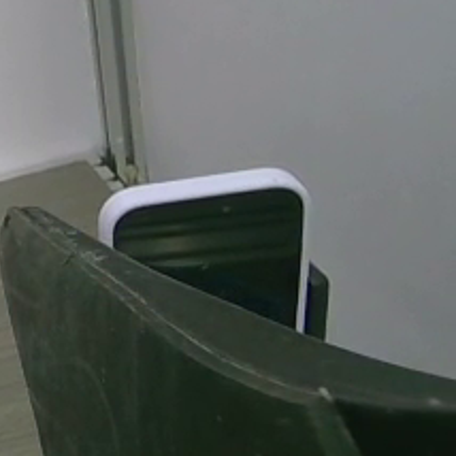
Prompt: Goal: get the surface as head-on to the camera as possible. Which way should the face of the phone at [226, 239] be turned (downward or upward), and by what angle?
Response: turn it 29 deg upward

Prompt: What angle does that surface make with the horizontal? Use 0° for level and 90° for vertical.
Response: 84 deg

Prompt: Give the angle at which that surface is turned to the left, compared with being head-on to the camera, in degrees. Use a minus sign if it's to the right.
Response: -27

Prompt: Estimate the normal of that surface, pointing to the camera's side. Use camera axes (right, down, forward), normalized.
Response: (0.41, 0.43, -0.80)

